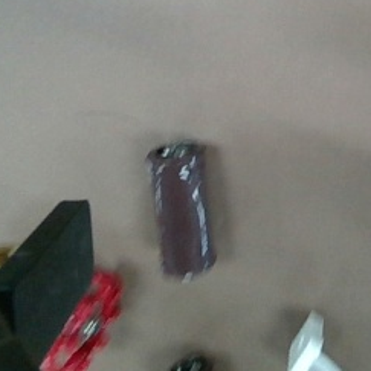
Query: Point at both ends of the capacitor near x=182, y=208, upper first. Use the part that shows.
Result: x=174, y=141 and x=190, y=278
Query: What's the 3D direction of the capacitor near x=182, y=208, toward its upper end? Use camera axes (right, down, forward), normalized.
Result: x=-0.13, y=-0.94, z=-0.31
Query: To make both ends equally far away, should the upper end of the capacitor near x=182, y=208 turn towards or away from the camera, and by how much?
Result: turn it away from the camera by 20°
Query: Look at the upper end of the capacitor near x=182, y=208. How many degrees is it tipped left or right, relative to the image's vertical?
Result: left by 6°
